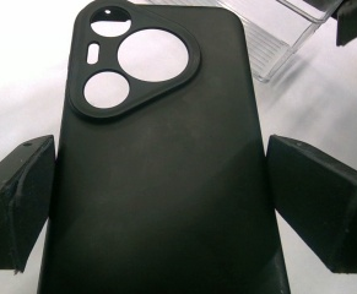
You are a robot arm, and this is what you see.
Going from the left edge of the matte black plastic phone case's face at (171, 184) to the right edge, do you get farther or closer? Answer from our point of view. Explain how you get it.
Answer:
Normal (right, down, forward): x=0.18, y=-0.36, z=-0.91
Result: farther
